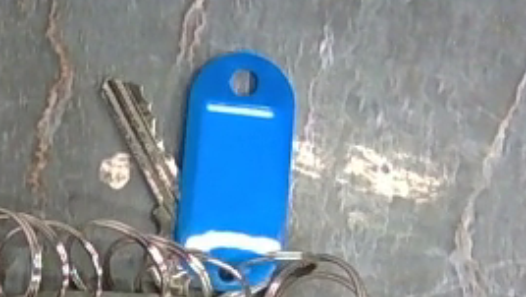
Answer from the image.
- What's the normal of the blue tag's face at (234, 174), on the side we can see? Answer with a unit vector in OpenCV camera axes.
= (0.34, -0.11, -0.93)
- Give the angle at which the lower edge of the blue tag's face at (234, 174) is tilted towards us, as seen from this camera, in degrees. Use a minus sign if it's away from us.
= 5
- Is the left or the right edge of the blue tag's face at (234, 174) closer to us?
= Left.
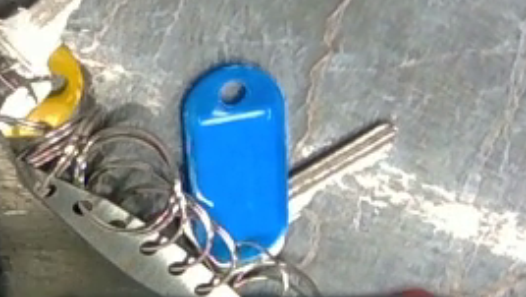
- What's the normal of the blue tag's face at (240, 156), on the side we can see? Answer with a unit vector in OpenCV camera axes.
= (0.37, 0.45, -0.81)
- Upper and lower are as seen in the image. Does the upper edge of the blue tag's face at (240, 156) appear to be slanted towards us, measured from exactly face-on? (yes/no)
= Yes.
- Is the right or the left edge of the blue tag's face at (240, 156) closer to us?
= Left.
